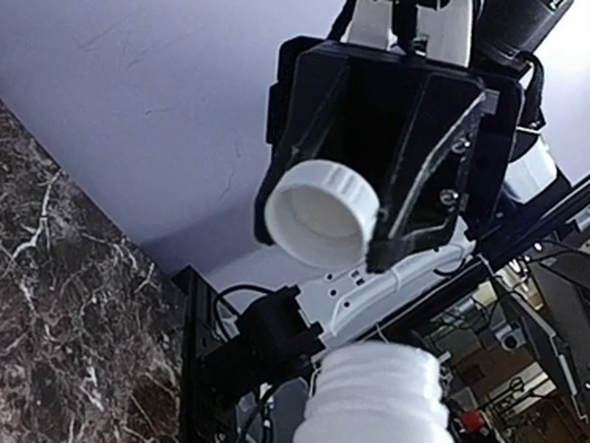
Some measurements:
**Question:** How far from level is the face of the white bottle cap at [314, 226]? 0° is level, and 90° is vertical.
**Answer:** 63 degrees

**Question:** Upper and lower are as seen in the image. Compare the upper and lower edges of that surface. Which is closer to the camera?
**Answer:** the upper edge

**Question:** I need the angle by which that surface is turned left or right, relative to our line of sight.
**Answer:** left by 24 degrees

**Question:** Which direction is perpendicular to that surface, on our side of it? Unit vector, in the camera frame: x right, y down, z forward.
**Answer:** [-0.37, 0.51, -0.78]

